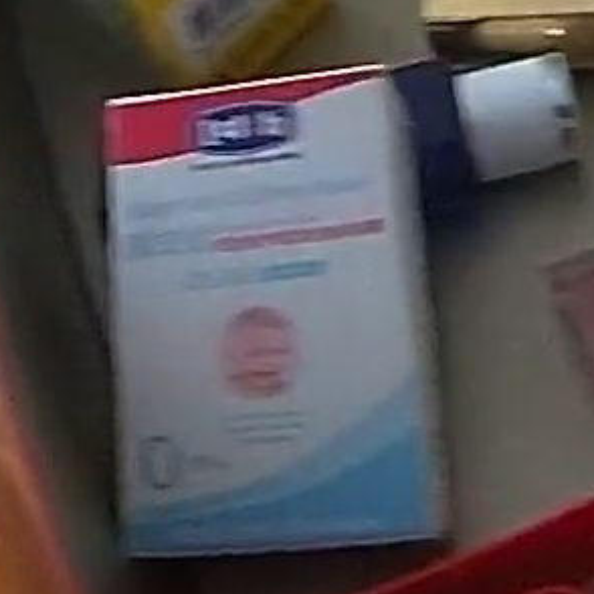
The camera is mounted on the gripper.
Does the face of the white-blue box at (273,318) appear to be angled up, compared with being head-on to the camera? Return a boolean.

true

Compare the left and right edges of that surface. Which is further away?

left

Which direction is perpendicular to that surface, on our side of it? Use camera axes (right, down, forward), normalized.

[-0.21, -0.17, -0.96]

